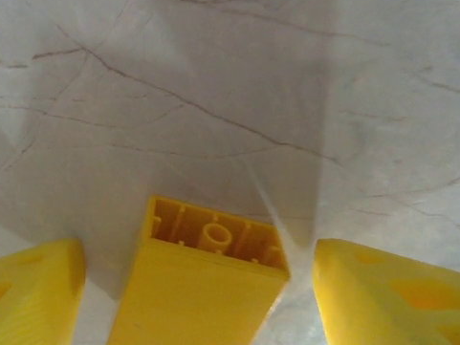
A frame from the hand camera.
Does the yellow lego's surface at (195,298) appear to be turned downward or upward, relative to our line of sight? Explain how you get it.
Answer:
Normal (right, down, forward): (0.02, 0.57, -0.82)
Result: down
